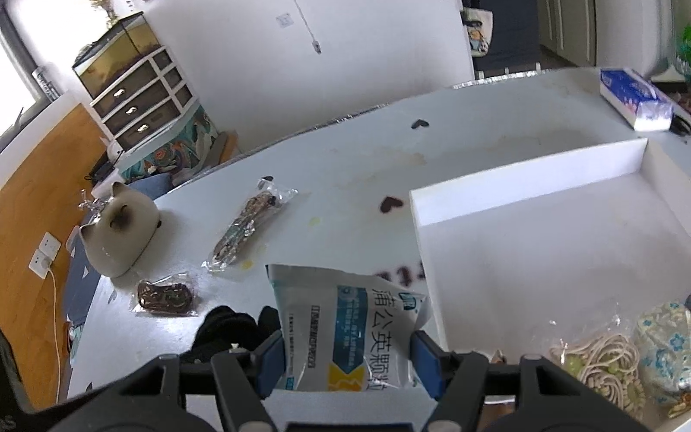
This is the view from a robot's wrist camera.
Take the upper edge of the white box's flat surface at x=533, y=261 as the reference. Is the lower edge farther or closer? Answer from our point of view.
closer
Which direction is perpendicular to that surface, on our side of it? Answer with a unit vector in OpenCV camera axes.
x=-0.33, y=-0.66, z=-0.68
